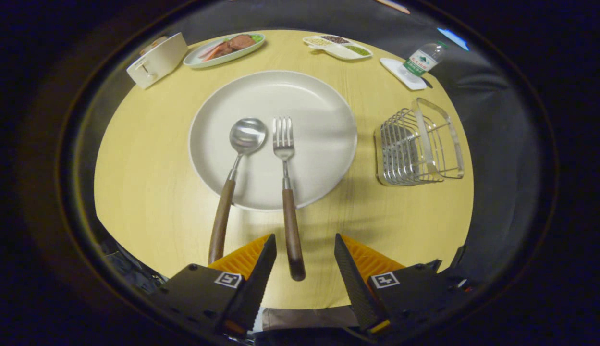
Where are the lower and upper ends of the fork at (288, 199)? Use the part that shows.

(299, 280) and (283, 117)

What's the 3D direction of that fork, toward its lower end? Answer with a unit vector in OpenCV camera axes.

(0.10, 0.82, -0.56)

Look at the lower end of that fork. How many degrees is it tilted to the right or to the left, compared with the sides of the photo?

Right by 6 degrees.

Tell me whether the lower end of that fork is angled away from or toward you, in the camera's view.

Toward.

